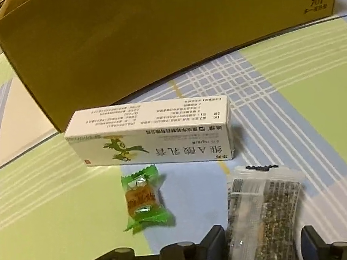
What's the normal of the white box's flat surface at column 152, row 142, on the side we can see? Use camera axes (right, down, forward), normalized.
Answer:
[-0.16, 0.72, -0.67]
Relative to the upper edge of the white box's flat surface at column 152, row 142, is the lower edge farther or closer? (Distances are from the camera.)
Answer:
farther
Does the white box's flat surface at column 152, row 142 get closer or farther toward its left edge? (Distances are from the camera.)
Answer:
farther
